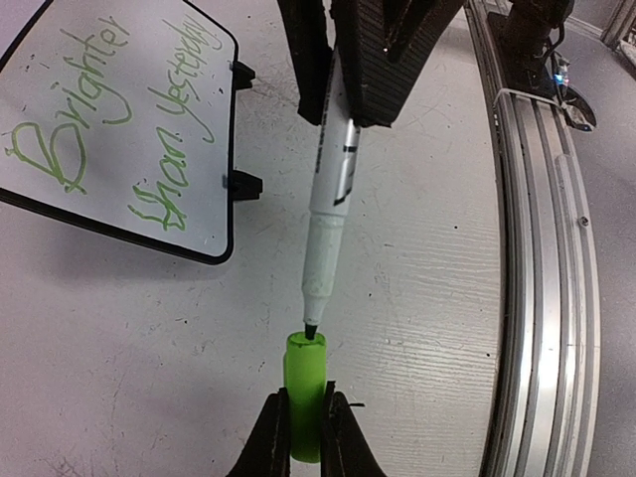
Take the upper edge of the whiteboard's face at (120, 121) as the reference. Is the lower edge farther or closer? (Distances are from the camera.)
Closer.

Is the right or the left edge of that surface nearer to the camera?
The left edge.

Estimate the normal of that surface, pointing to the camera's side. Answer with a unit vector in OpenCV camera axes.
[0.81, -0.31, -0.50]

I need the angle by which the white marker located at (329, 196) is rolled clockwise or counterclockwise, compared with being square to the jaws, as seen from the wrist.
Clockwise by 7 deg.

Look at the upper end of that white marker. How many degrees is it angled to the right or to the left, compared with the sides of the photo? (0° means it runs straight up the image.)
To the right by 6 deg.

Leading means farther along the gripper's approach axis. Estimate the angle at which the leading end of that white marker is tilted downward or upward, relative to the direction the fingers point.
Upward by 73 deg.

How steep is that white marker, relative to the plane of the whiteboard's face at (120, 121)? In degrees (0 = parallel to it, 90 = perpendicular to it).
29 deg.

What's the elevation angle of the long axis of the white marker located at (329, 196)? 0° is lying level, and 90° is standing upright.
33 deg.

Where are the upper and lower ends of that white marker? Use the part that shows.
(345, 53) and (312, 338)

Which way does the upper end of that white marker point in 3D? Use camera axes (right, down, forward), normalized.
[0.11, -0.98, -0.16]

